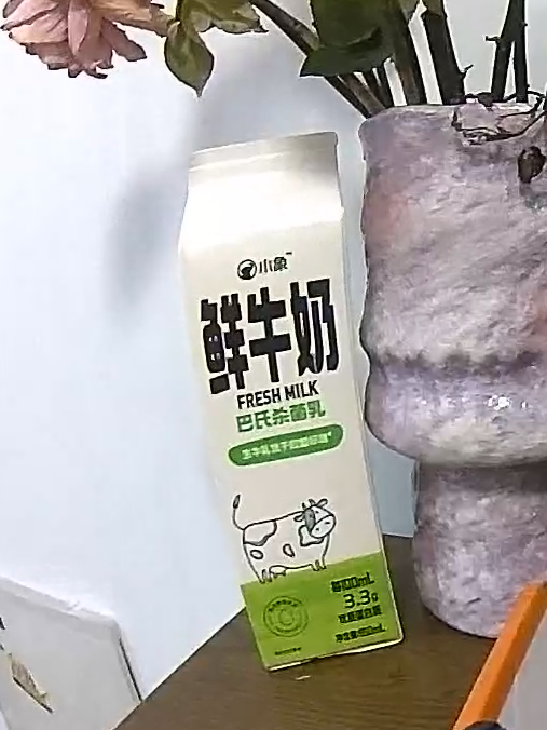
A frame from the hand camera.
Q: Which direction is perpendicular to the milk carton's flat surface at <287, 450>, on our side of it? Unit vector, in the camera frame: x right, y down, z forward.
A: (-0.05, 0.21, -0.98)
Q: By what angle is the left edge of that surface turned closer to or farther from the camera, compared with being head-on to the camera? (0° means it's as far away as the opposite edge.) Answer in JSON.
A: {"direction": "farther", "degrees": 1}
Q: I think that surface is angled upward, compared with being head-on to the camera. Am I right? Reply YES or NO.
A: NO
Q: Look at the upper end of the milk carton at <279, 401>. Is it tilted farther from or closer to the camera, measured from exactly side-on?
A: Closer
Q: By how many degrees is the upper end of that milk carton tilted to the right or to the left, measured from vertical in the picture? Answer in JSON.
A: {"direction": "left", "degrees": 8}
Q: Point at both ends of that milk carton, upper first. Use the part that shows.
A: <258, 141> and <334, 658>
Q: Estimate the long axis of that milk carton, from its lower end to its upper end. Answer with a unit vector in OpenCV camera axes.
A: (-0.16, -0.97, -0.17)
